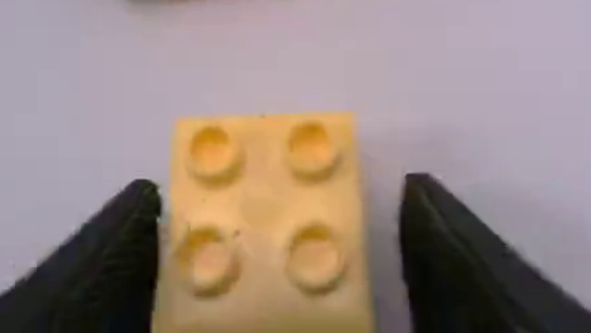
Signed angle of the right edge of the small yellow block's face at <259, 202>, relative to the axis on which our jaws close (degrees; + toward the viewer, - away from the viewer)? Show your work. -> Normal (right, down, forward): [0.00, -0.27, -0.96]
Line between the fingertips: [1.00, -0.01, 0.02]
Result: 1
